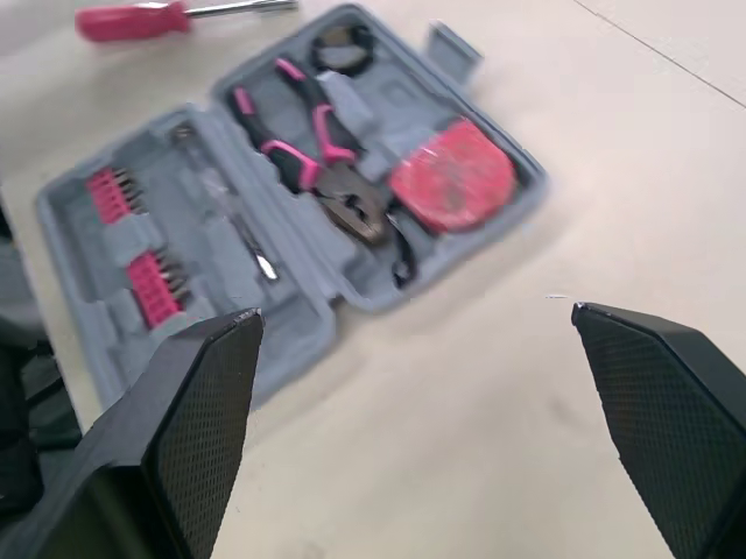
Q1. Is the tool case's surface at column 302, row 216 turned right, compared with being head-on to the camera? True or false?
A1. false

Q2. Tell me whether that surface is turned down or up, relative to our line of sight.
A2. up

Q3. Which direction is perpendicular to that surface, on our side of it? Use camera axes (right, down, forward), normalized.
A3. (-0.22, -0.40, -0.89)

